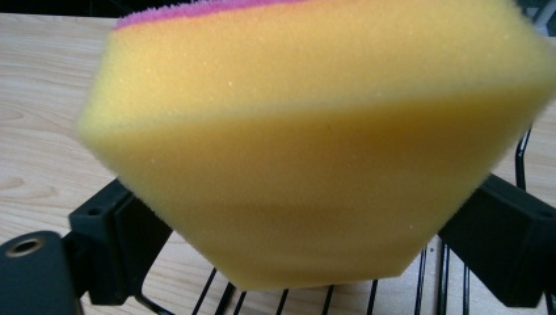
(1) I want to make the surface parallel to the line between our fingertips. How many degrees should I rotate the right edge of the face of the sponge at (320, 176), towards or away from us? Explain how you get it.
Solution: Normal (right, down, forward): (0.05, 0.79, -0.61)
Line between the fingertips: (1.00, 0.01, 0.01)
Result: turn it towards us by 3°
